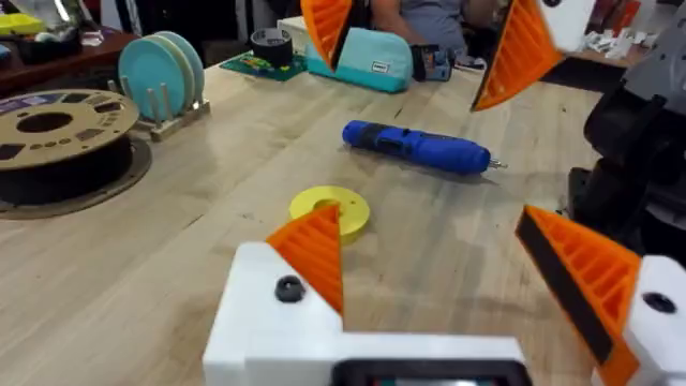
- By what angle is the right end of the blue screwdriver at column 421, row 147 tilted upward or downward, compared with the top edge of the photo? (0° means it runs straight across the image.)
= downward by 13°
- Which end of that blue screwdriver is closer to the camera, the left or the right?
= the right end
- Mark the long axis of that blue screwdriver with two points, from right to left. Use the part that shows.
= column 506, row 168 and column 343, row 128
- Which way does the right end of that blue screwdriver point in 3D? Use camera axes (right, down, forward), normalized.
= x=0.91, y=0.27, z=-0.32
